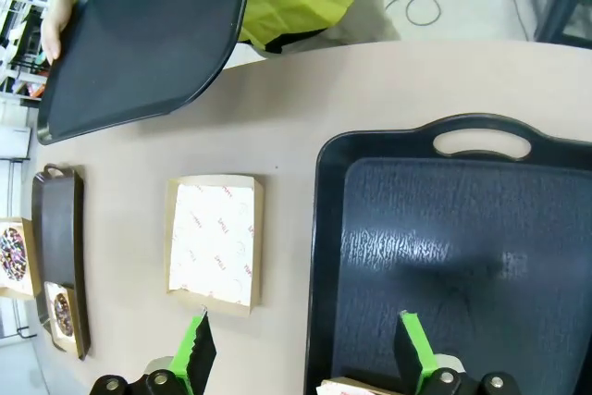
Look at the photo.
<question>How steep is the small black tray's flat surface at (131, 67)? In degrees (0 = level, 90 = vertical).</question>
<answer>3°.</answer>
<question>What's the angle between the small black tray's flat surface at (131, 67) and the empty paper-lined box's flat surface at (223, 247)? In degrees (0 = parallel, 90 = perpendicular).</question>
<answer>2°.</answer>
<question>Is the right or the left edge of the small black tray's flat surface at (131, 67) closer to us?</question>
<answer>Right.</answer>
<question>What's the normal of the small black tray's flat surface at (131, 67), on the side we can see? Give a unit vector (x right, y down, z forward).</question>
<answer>[-0.41, -0.06, -0.91]</answer>
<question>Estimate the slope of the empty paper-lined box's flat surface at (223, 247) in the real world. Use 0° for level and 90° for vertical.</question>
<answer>3°.</answer>
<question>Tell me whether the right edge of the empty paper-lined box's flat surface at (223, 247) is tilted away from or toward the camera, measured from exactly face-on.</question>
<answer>Toward.</answer>
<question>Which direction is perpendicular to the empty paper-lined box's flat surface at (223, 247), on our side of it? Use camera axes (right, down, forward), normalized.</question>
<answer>[-0.43, -0.03, -0.90]</answer>
